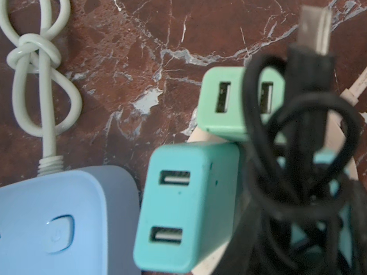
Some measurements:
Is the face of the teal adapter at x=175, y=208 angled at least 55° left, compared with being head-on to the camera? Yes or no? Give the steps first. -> Normal (right, down, forward): [-0.50, -0.03, -0.86]
Result: No.
